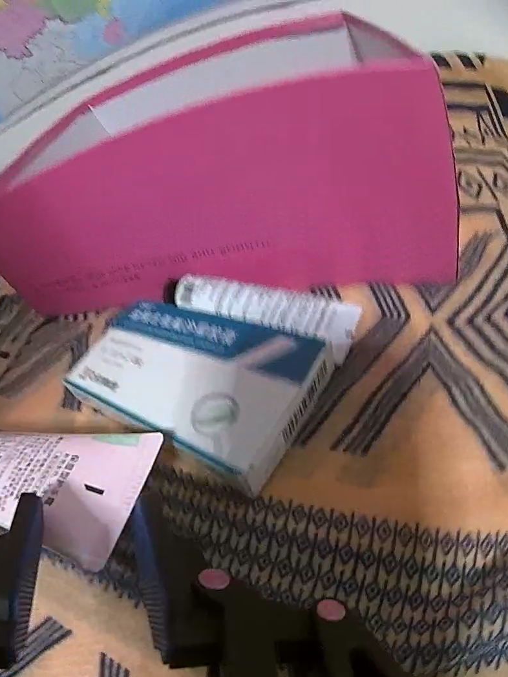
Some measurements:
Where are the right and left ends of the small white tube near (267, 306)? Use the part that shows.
(359, 327) and (173, 290)
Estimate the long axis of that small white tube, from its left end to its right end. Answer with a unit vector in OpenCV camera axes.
(0.93, 0.20, -0.31)
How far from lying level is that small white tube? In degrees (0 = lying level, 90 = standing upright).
10°.
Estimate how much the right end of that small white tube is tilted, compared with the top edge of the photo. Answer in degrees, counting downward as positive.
11
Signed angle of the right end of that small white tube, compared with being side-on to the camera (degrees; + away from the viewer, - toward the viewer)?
-18
